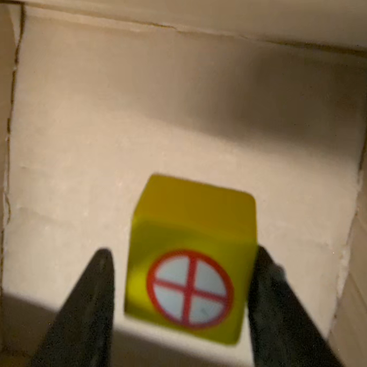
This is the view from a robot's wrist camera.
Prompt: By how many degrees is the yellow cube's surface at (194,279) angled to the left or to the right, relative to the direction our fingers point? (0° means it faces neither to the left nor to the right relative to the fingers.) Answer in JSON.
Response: {"direction": "left", "degrees": 4}

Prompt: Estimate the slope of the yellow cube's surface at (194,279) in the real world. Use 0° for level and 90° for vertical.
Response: 8 degrees

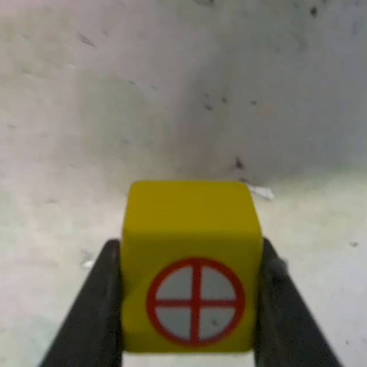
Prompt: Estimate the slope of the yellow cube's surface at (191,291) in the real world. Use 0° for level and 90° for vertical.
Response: 2 degrees

